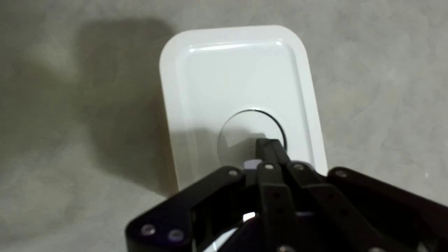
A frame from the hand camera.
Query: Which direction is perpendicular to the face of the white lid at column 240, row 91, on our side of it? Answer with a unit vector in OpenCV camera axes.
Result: (0.24, -0.09, -0.97)
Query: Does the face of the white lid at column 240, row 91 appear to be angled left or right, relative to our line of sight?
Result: right
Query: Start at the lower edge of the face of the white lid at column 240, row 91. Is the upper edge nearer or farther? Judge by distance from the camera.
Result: farther
